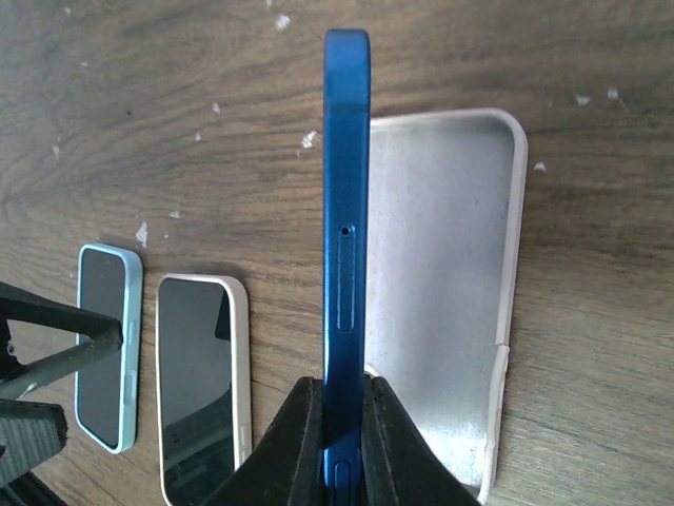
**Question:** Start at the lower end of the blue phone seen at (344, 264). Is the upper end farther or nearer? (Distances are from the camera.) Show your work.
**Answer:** Ends: upper (346, 30); lower (342, 505)
Axis, lower to upper (right, down, forward): (0.01, -0.99, -0.13)
Result: nearer

